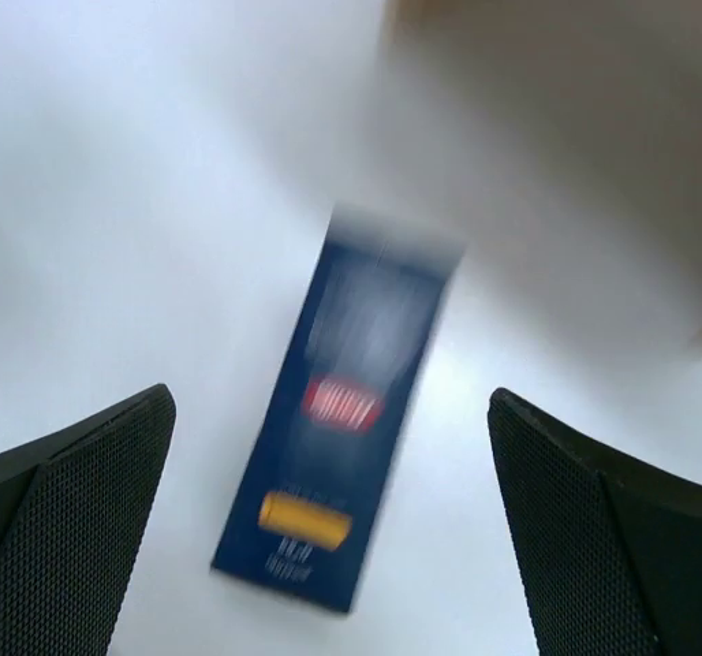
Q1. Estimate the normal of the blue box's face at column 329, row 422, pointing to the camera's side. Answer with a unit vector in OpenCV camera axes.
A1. [0.03, -0.17, -0.99]

